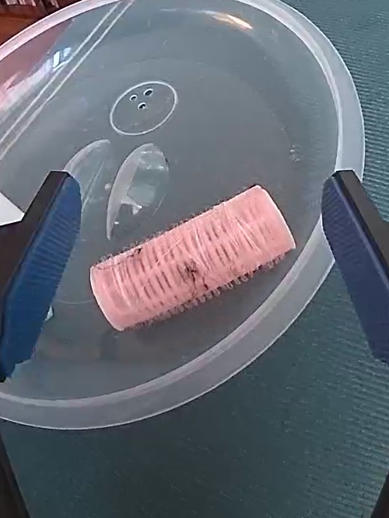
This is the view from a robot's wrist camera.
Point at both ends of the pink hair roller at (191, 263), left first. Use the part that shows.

(99, 307) and (281, 213)

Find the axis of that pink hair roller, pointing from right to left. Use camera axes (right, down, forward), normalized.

[-0.88, 0.48, 0.05]

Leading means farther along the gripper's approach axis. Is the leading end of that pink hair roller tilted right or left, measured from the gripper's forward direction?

right

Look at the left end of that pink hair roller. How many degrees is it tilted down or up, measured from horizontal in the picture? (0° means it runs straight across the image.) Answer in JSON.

{"direction": "down", "degrees": 27}

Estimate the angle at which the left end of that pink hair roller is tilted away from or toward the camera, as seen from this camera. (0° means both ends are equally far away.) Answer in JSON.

{"direction": "away", "degrees": 4}

